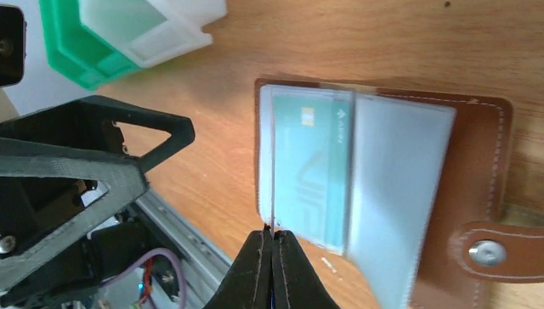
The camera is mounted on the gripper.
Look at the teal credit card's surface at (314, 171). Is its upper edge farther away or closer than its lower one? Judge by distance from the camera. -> closer
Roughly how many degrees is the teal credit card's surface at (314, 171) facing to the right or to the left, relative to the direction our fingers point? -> left by 44°
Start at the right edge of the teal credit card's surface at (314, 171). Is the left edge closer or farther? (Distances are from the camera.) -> farther
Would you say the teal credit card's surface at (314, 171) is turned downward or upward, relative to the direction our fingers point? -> up
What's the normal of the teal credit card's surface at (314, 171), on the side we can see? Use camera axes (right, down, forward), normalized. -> (-0.69, 0.19, -0.70)
